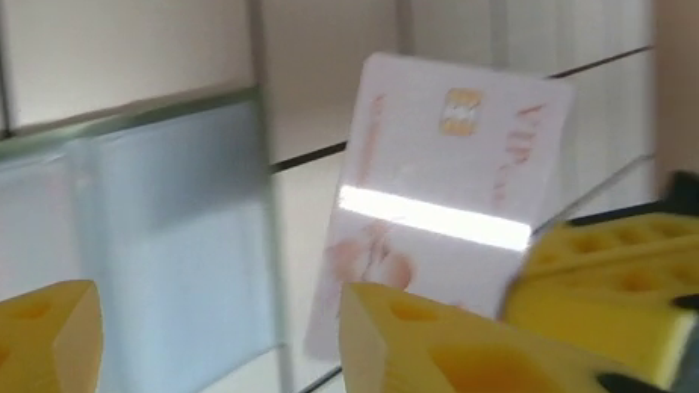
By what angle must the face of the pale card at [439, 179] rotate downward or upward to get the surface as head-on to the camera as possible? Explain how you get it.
Normal (right, down, forward): (0.11, 0.28, -0.95)
Result: turn it 15° up
